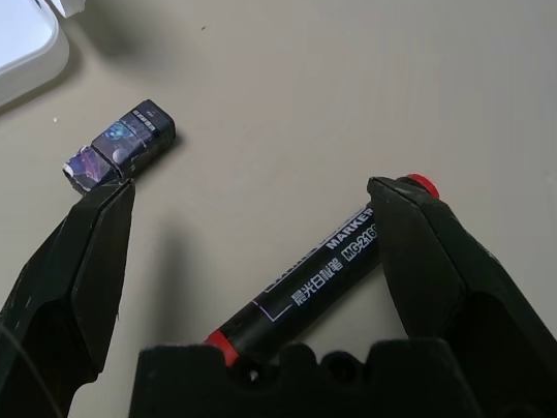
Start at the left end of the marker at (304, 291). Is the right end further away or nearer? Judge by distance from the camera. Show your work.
Ends: right (386, 220); left (220, 363)
Axis, left to right (right, down, forward): x=0.74, y=-0.57, z=0.36
Result: further away

